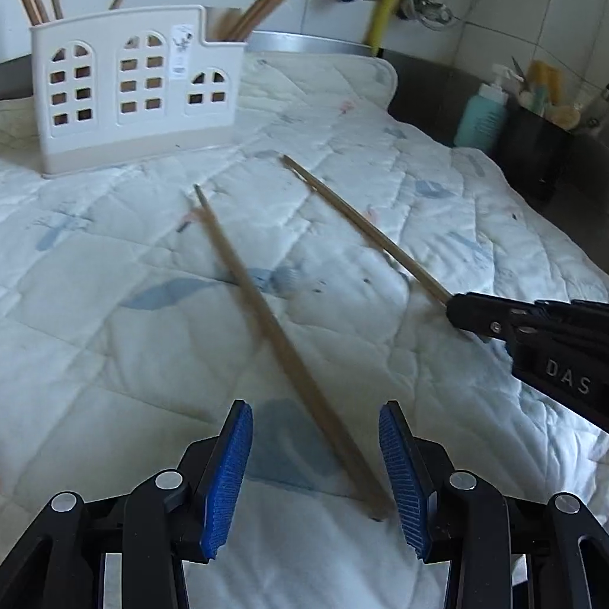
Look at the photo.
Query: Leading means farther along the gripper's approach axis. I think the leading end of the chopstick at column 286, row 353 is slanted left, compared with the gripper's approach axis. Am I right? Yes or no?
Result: yes
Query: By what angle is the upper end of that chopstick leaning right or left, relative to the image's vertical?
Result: left by 31 degrees
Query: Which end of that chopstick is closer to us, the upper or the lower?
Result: lower
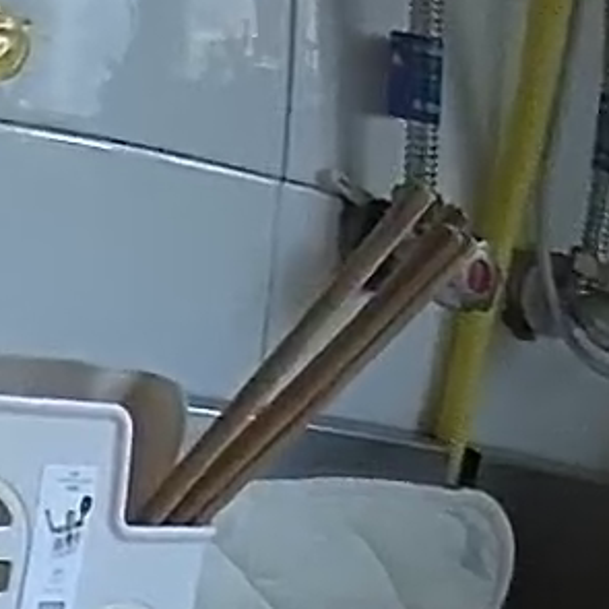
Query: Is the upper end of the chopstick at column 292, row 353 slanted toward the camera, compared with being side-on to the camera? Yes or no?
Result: yes
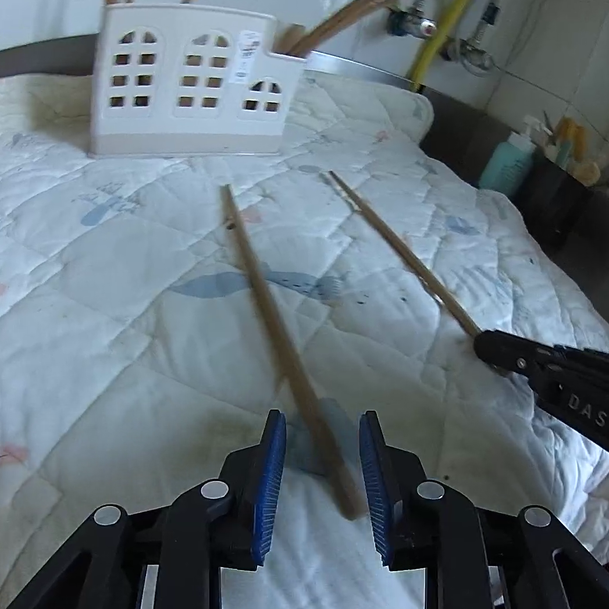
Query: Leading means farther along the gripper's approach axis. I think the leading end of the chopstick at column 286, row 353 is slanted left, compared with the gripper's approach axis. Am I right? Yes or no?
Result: yes
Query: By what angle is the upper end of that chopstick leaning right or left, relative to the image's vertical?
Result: left by 22 degrees
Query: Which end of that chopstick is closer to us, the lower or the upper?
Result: lower
